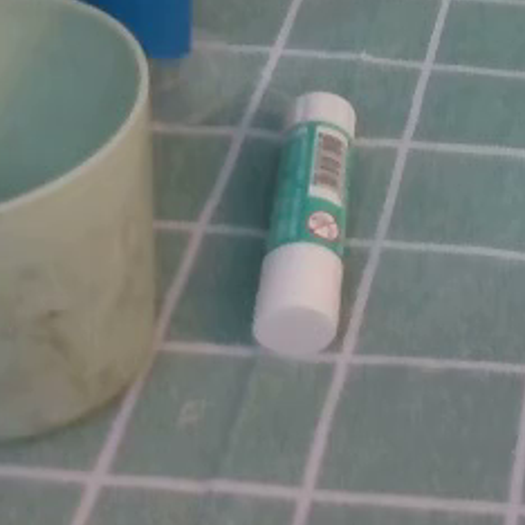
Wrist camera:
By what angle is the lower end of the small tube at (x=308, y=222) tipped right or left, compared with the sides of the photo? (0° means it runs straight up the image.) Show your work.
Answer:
Ends: lower (x=291, y=355); upper (x=324, y=92)
Result: 7 degrees left
